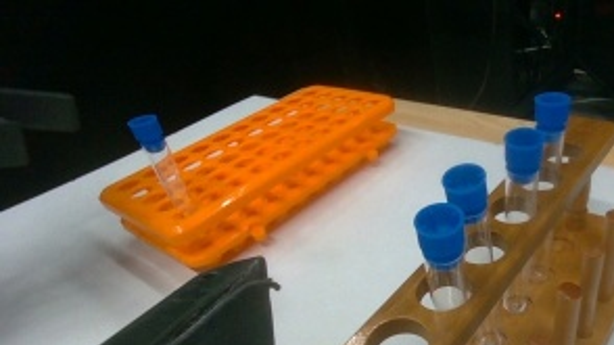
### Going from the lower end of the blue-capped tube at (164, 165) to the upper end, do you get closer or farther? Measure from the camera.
closer

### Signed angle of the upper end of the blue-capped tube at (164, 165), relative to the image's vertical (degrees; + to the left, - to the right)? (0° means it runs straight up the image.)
25

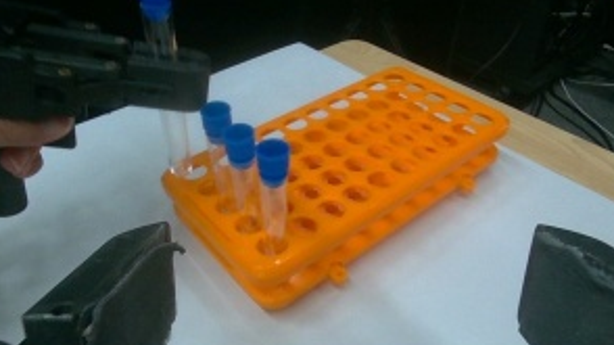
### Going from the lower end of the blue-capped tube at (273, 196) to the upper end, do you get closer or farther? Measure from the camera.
closer

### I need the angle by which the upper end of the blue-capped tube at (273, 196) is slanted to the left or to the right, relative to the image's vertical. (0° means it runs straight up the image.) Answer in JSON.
{"direction": "left", "degrees": 1}

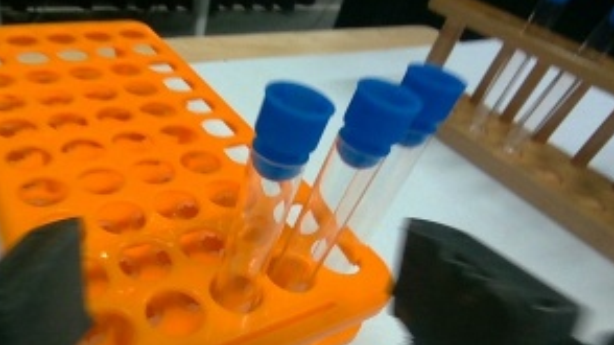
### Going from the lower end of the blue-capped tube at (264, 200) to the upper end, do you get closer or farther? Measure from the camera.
closer

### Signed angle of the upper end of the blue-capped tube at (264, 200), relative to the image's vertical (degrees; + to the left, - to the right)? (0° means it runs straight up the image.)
-19

